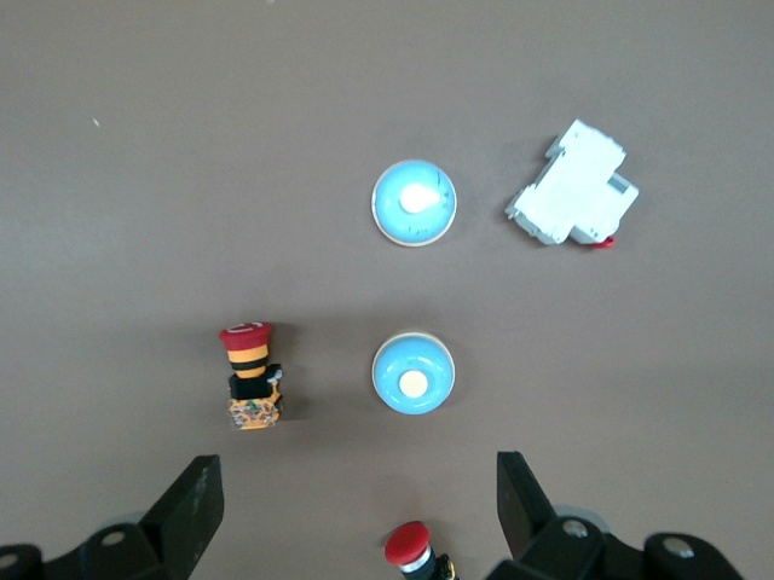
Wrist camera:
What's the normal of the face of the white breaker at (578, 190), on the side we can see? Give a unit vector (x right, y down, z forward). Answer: [-0.05, 0.06, -1.00]
